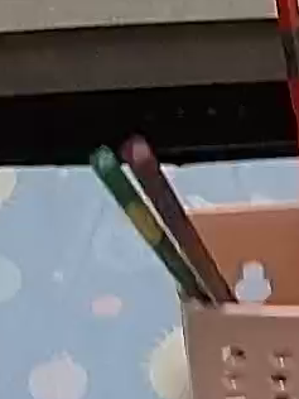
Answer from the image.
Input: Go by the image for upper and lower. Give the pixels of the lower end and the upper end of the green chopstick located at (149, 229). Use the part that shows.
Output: (206, 307) and (95, 149)
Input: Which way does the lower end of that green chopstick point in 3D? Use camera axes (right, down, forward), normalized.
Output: [0.37, 0.55, 0.75]
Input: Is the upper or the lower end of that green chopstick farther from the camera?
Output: lower
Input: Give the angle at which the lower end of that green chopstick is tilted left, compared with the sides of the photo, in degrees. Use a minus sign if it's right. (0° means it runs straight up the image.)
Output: -35
